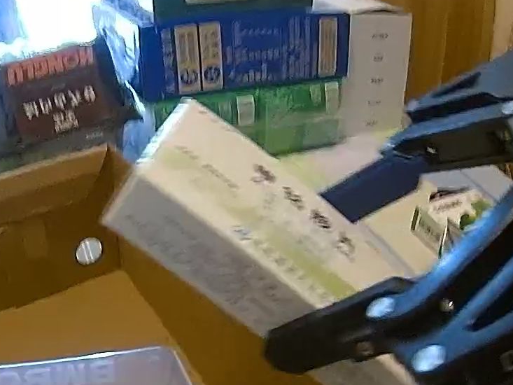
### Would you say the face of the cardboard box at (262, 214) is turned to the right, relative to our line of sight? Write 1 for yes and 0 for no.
1

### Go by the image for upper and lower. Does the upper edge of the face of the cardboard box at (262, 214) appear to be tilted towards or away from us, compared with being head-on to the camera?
Away from us

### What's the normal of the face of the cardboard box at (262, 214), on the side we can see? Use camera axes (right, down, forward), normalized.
(0.61, -0.65, -0.46)

